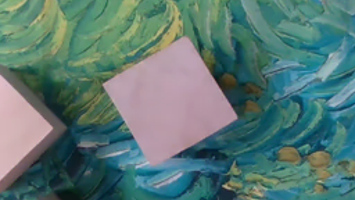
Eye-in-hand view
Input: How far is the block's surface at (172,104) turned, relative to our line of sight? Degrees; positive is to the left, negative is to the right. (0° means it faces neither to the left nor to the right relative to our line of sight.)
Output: -1
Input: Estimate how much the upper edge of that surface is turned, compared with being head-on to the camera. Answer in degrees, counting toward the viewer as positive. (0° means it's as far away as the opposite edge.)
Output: -2
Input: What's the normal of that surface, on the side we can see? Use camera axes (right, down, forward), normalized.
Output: [0.02, -0.05, -1.00]
